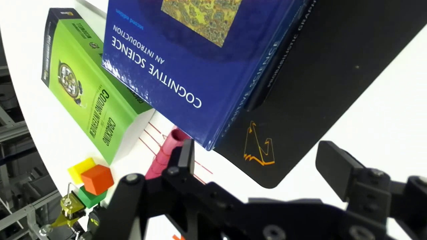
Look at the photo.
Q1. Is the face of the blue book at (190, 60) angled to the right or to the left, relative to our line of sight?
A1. to the left

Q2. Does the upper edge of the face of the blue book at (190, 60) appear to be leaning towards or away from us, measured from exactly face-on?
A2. towards us

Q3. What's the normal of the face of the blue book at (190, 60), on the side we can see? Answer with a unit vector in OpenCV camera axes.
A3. (-0.50, 0.33, -0.80)

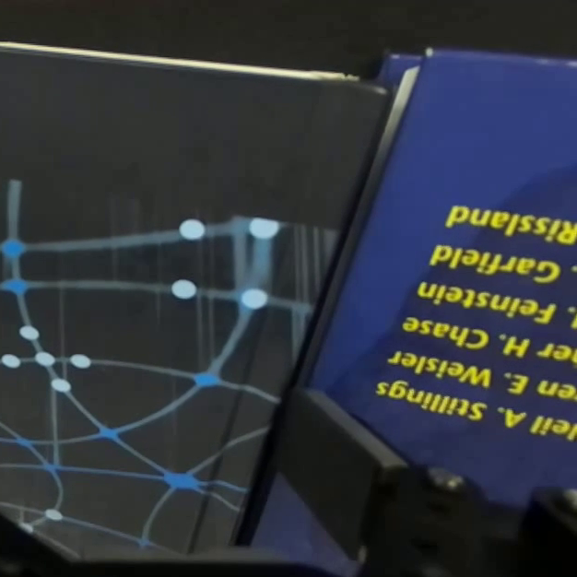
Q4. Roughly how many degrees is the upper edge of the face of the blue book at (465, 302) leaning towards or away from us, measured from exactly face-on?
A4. 17° towards us

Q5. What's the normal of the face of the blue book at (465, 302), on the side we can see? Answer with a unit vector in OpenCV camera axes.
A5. (0.12, 0.25, -0.96)

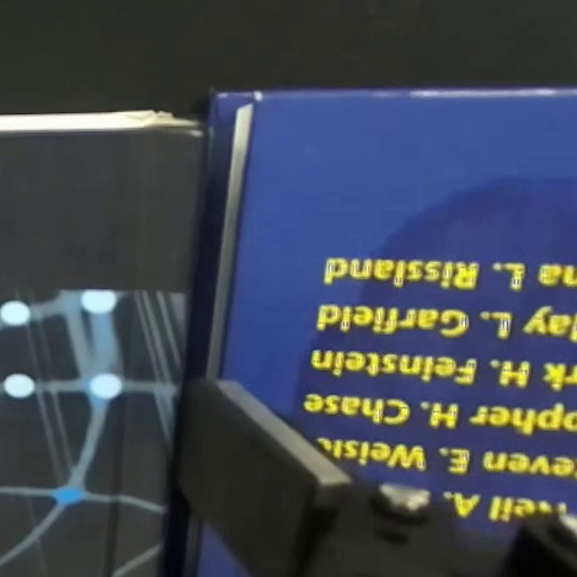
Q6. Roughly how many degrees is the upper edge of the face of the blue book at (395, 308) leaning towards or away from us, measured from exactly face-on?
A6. 11° towards us

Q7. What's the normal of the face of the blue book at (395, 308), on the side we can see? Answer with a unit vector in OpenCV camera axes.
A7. (0.30, 0.15, -0.94)

